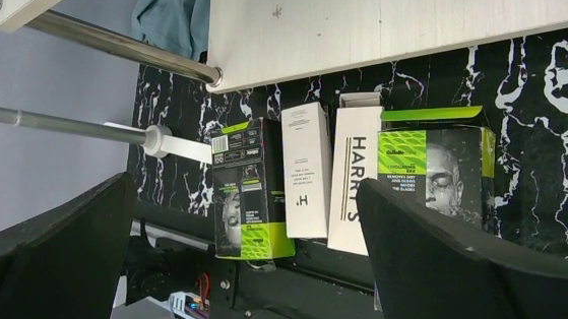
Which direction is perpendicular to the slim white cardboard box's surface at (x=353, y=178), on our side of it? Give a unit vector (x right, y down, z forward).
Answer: (-0.60, -0.09, -0.79)
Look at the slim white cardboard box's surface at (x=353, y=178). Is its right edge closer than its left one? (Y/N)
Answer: Y
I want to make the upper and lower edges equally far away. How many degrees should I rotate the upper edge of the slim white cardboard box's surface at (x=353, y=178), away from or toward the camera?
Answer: Turn it toward the camera by 3 deg.
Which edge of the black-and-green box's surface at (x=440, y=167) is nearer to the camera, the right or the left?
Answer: The right edge.
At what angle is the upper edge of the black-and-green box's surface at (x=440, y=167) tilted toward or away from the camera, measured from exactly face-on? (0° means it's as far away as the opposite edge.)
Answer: Away from the camera by 3 deg.
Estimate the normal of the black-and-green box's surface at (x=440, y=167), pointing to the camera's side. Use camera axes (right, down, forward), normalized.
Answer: (-0.59, -0.07, -0.80)
